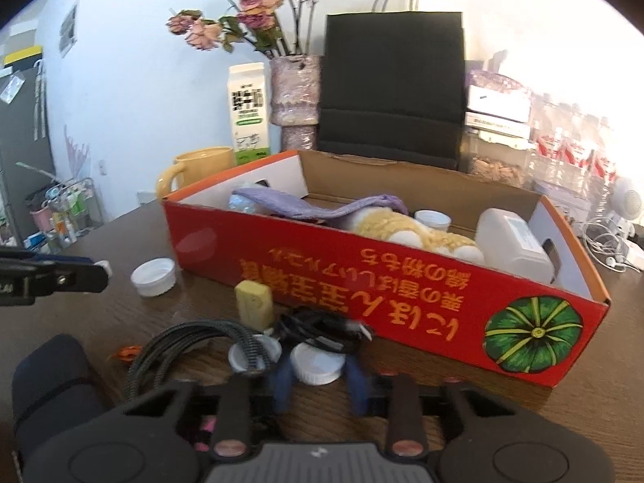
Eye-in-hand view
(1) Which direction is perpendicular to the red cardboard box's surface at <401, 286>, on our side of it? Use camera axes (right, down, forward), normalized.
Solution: x=-0.45, y=0.43, z=-0.78
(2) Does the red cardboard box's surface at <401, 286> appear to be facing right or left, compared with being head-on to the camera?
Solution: Left.
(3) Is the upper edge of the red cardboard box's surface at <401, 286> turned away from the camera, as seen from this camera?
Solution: Nope.
